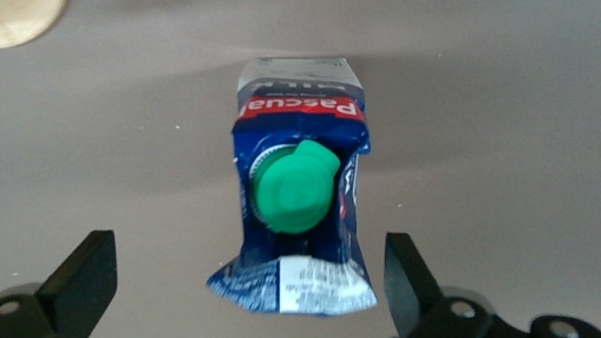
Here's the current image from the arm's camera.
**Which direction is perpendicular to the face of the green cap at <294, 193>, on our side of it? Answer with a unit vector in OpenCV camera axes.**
x=0.07, y=0.28, z=-0.96

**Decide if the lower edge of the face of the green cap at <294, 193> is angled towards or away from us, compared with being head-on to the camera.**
Away from us

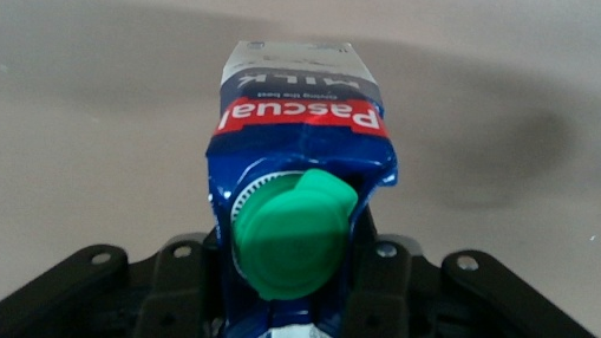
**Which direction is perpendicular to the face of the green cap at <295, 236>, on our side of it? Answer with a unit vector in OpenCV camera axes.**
x=0.13, y=0.29, z=-0.95

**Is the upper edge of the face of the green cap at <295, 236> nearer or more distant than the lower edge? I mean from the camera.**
Nearer

